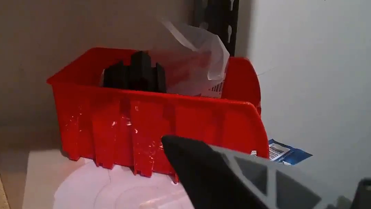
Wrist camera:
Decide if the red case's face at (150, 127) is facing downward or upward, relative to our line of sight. downward
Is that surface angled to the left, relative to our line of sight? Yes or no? yes
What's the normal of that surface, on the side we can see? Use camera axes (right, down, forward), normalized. (-0.12, 0.54, -0.84)
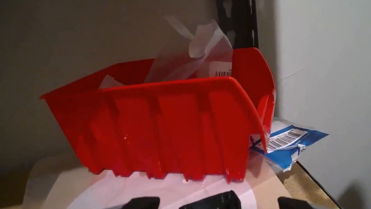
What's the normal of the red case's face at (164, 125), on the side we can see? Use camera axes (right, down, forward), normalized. (-0.31, 0.50, -0.81)
